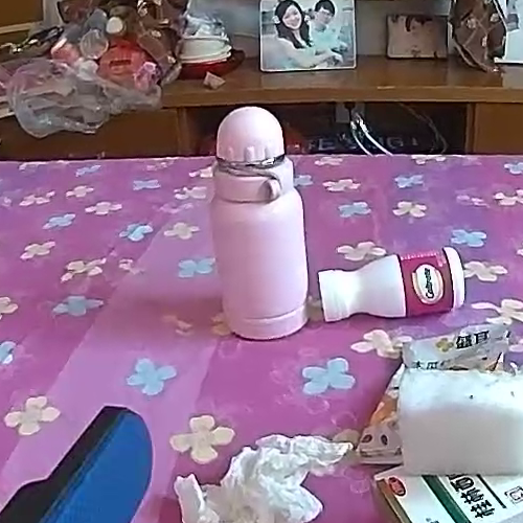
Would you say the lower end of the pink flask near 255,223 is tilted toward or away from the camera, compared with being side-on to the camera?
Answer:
Away from the camera.
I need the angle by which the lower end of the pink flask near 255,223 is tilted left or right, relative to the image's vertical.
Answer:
4 degrees right.
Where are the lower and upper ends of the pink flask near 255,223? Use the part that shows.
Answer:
265,339 and 249,106
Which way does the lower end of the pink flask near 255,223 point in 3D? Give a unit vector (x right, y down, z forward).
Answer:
(0.07, 0.93, 0.37)
